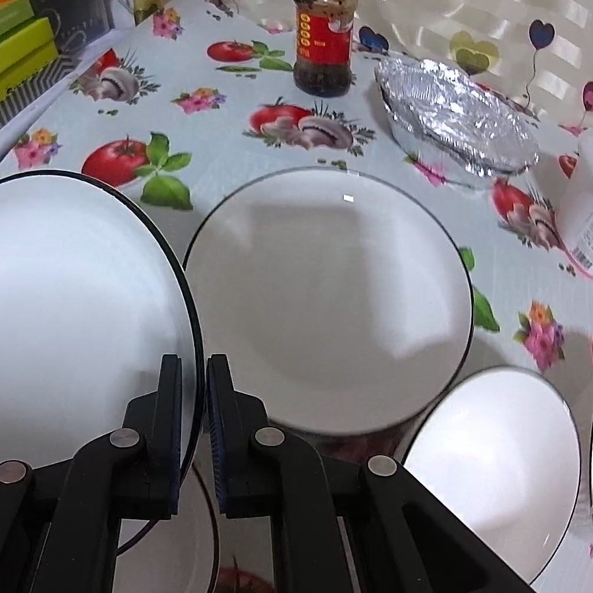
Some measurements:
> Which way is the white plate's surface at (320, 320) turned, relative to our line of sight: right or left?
right
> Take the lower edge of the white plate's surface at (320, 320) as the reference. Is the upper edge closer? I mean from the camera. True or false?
false
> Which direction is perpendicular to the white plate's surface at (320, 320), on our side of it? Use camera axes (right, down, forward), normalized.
[0.09, -0.47, -0.88]
